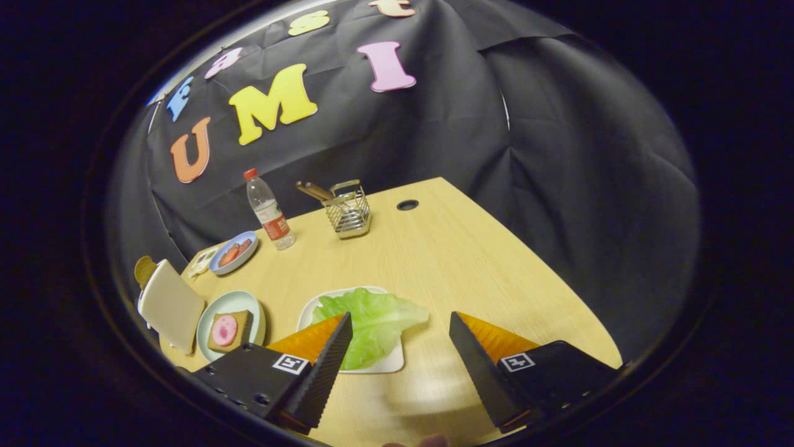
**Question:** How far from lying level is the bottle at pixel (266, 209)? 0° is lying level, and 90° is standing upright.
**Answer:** 86°

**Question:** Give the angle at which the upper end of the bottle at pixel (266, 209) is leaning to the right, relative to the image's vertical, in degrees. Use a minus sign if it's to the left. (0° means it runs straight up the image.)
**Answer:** -28

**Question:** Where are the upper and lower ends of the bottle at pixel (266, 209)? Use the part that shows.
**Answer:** (249, 170) and (288, 246)

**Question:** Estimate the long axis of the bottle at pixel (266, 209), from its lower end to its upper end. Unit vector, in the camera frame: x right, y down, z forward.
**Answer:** x=-0.26, y=-0.85, z=-0.45

